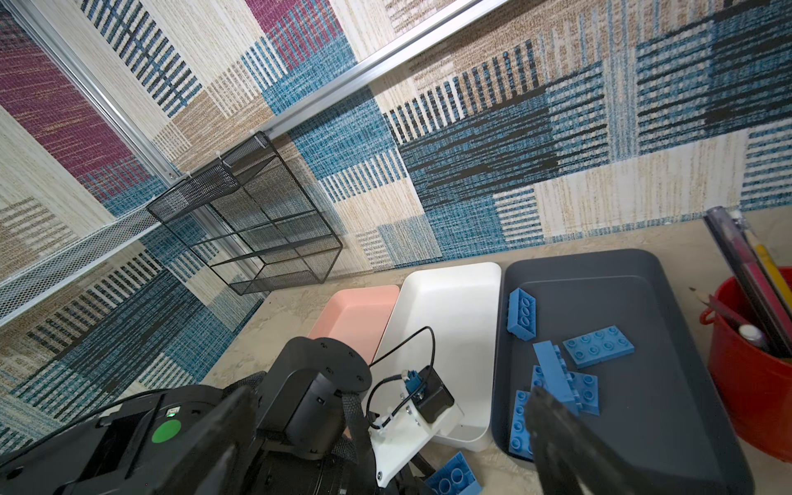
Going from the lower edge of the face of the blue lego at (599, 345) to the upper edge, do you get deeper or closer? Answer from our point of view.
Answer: Deeper
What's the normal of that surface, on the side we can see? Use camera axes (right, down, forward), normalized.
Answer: (-0.39, -0.76, -0.52)
